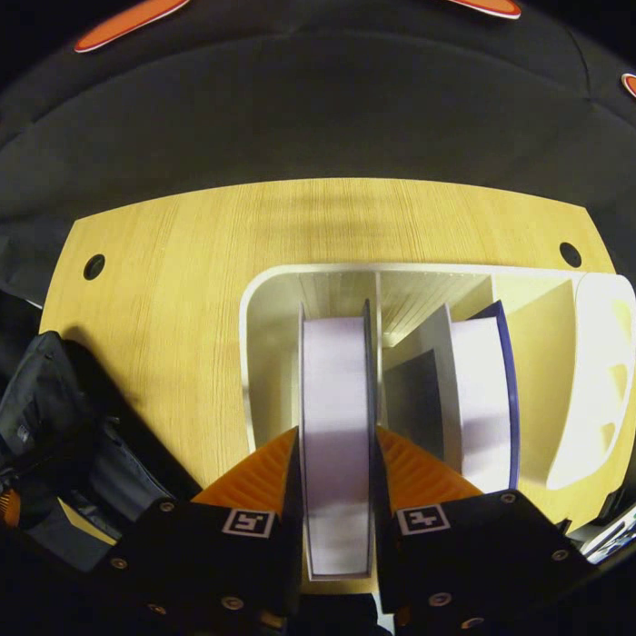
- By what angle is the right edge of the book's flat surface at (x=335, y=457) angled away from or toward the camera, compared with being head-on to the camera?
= 1 degree toward
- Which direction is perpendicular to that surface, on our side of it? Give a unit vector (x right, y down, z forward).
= (-0.08, -0.35, -0.93)
